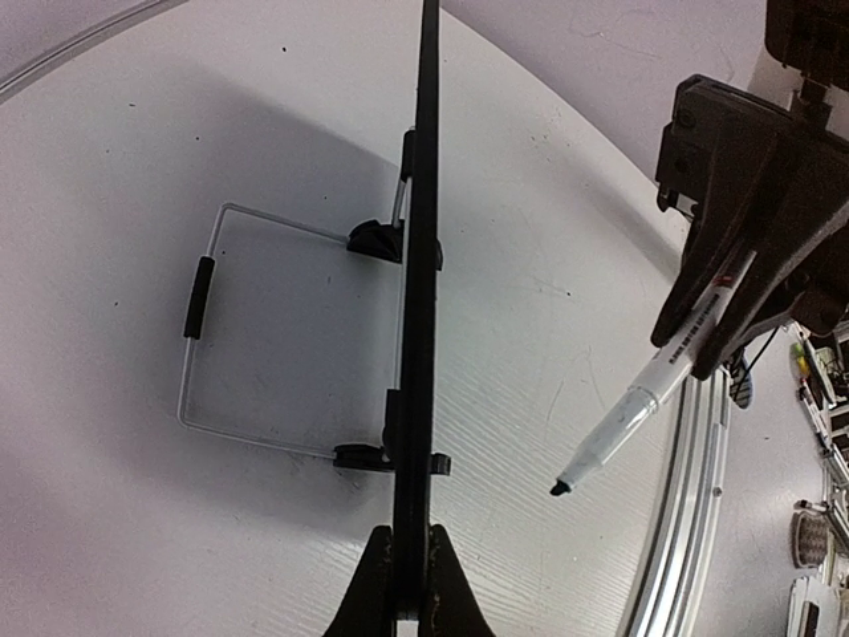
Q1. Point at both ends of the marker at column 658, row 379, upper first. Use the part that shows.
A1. column 747, row 249 and column 554, row 497

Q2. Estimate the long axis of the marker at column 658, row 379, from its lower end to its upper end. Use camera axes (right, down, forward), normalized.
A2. [0.74, -0.64, 0.21]

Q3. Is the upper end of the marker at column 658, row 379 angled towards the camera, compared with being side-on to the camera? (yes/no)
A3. No

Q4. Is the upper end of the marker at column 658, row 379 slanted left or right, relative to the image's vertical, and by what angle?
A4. Right by 38 deg

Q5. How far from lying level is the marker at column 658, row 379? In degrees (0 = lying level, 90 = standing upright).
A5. 23 deg

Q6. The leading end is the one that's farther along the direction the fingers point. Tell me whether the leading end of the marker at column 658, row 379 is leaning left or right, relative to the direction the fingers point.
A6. Right

